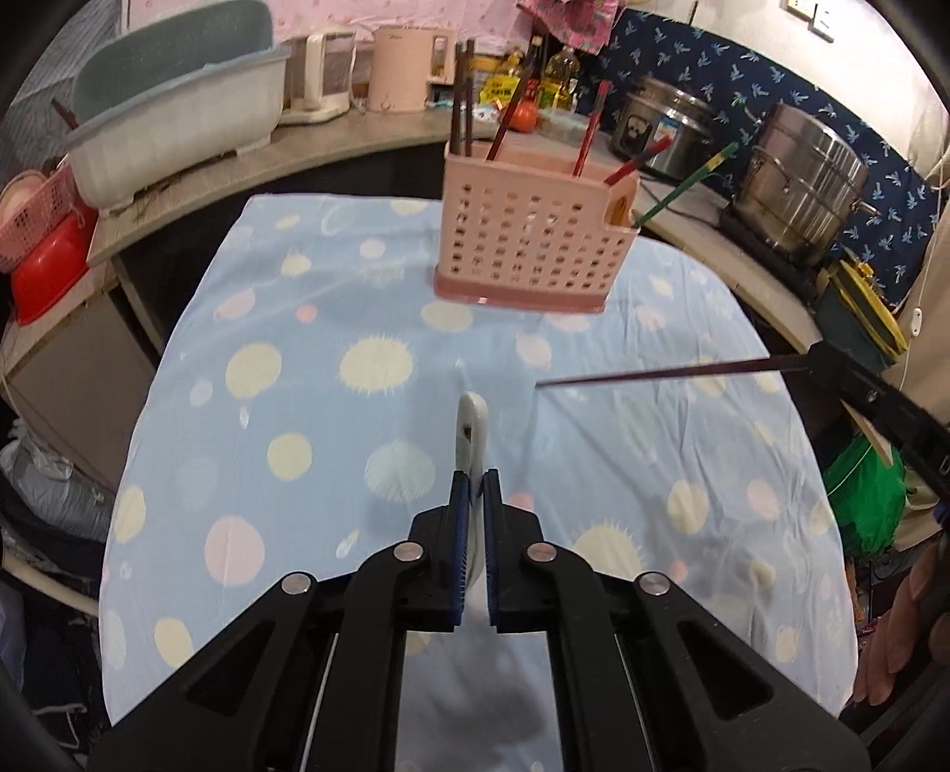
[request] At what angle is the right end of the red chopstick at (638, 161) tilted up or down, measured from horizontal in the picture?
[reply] 35° up
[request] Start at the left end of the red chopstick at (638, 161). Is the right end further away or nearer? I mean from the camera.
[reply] nearer
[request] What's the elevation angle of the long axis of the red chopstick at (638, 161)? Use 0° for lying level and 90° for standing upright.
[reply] 60°
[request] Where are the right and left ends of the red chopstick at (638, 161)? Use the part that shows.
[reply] (672, 138) and (605, 184)
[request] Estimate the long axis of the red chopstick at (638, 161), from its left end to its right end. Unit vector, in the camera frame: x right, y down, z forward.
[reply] [0.53, -0.24, -0.81]
